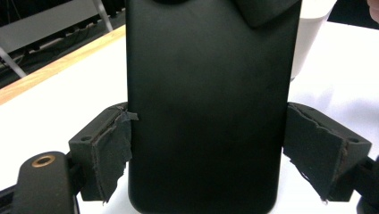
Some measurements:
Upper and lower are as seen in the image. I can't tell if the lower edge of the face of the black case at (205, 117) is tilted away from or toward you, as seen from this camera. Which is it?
Away
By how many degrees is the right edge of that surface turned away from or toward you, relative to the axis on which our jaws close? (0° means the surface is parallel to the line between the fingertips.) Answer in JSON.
{"direction": "toward", "degrees": 3}
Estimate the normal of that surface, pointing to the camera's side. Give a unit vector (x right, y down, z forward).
x=-0.05, y=0.17, z=-0.98
